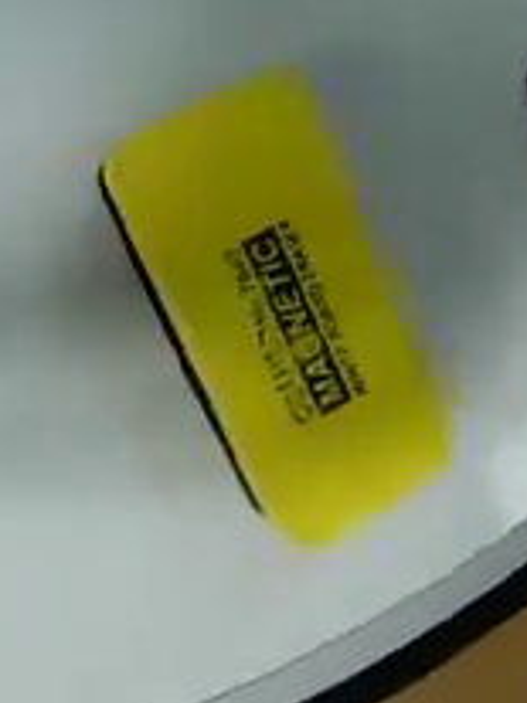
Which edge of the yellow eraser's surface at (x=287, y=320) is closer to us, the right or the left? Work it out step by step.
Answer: Normal (right, down, forward): x=0.31, y=0.12, z=-0.94
Result: the left edge
